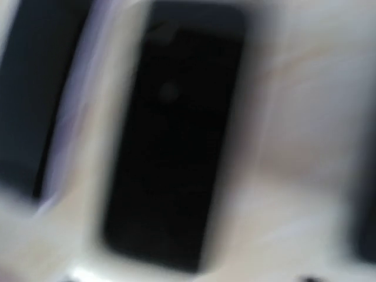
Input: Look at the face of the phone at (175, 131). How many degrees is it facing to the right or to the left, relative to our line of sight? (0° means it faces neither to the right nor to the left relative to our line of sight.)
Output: 15° left
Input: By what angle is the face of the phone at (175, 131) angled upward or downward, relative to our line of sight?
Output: 2° up
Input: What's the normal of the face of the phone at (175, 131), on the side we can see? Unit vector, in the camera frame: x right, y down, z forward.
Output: (-0.22, -0.01, -0.98)
